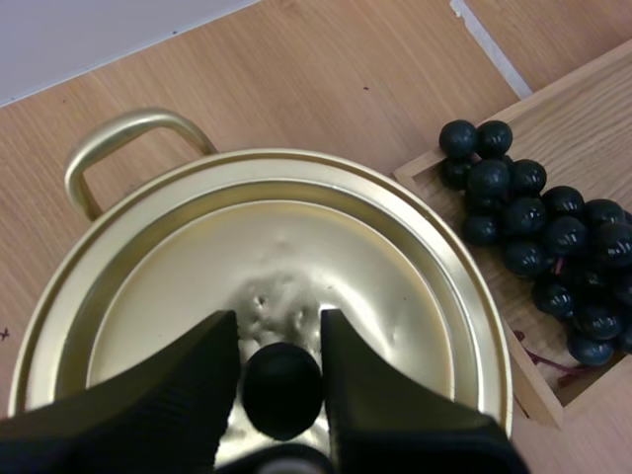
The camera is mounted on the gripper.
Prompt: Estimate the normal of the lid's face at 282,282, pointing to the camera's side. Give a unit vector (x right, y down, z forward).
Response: (0.11, -0.16, -0.98)

